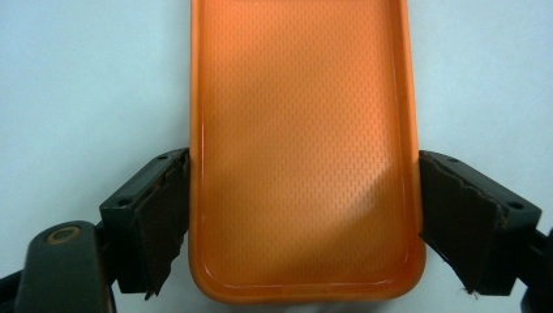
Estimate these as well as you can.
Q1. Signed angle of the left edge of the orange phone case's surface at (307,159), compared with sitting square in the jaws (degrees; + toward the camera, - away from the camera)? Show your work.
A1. Normal (right, down, forward): x=-0.02, y=-0.12, z=-0.99
Line between the fingertips: x=1.00, y=0.01, z=0.00
Result: -1

